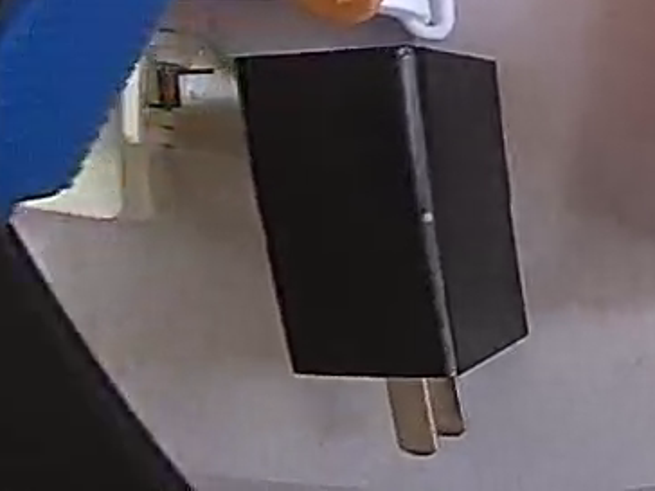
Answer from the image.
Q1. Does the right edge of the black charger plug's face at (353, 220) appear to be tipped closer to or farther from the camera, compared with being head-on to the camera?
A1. closer

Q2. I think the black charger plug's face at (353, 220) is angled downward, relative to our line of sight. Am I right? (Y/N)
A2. Y

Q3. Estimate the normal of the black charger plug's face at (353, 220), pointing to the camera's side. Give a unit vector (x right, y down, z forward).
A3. [-0.42, 0.17, -0.89]

